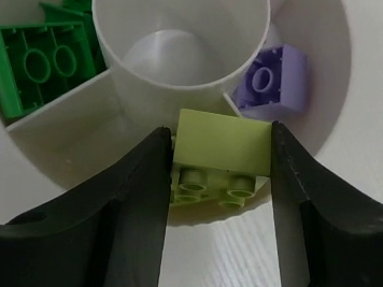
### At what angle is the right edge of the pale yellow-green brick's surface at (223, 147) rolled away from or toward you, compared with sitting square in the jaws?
6° away

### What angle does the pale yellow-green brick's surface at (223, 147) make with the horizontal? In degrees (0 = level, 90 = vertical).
5°

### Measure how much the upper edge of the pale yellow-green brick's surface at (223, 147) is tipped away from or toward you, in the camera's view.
8° away

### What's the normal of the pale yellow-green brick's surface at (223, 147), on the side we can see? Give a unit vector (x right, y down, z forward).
[0.00, -0.14, -0.99]

